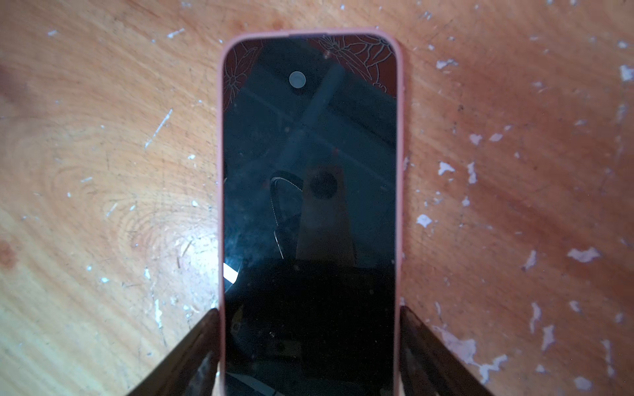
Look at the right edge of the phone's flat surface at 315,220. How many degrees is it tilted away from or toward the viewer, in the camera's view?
2 degrees toward.

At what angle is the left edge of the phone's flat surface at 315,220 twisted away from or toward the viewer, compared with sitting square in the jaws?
3 degrees away.

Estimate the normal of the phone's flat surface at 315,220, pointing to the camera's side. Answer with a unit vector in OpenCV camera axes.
(-0.03, 0.01, -1.00)

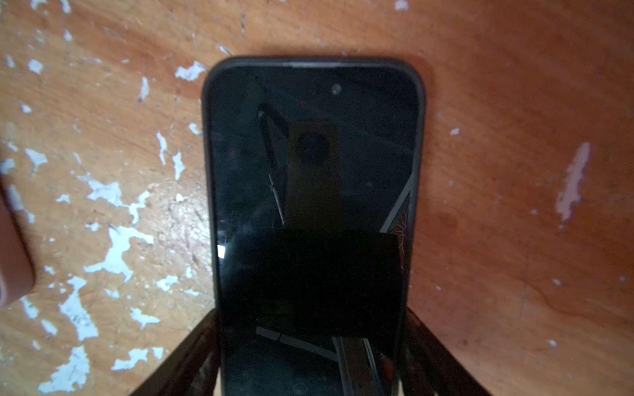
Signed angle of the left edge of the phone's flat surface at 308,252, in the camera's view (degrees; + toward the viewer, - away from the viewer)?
-2

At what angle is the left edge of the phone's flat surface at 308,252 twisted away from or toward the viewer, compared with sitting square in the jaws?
1 degree away.

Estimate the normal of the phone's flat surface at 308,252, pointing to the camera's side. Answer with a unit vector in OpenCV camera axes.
(0.01, 0.15, -0.99)

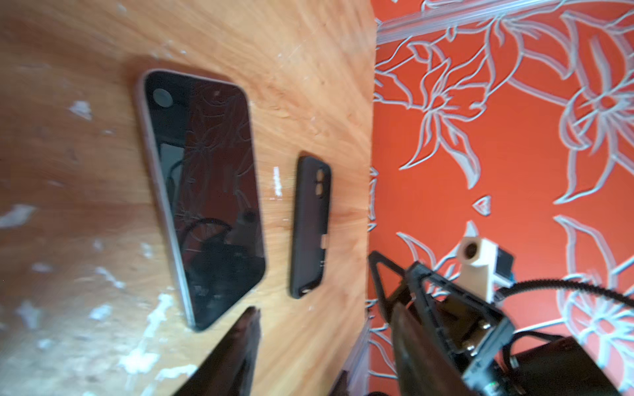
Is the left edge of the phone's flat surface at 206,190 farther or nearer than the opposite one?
Nearer.

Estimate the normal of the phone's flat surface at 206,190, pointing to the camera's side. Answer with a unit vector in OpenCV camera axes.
(0.88, 0.07, -0.47)

